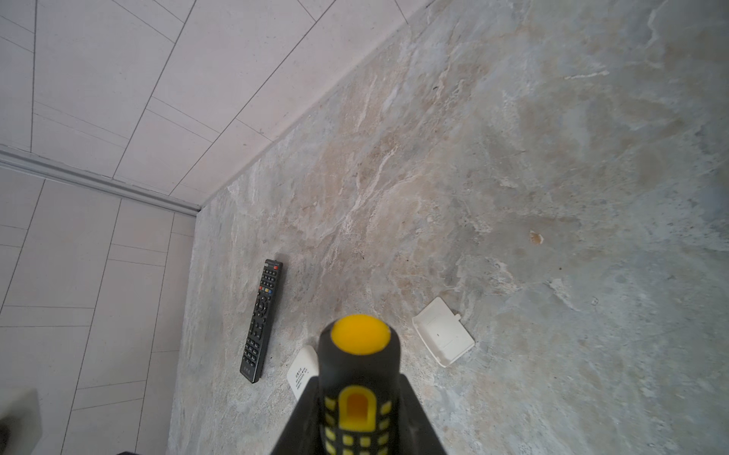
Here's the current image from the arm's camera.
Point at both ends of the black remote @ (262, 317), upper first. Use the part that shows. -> (273, 260) and (249, 382)
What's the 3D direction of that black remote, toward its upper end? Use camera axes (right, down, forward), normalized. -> (0.15, -0.97, 0.20)
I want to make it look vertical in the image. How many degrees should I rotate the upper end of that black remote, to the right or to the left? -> turn it 11 degrees to the left
